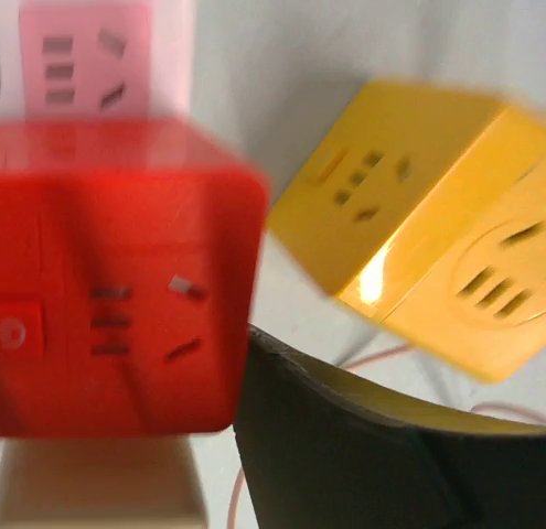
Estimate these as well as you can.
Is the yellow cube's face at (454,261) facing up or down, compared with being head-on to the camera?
Down.
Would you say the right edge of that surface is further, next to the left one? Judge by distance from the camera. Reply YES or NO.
YES
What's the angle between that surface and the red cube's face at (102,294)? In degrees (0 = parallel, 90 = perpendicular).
3 deg.
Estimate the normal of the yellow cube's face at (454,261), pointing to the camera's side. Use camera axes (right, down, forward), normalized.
[0.30, 0.43, -0.85]
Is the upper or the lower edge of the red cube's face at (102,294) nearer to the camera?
The upper edge.
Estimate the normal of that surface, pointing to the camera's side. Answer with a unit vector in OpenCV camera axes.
[0.35, 0.43, -0.83]
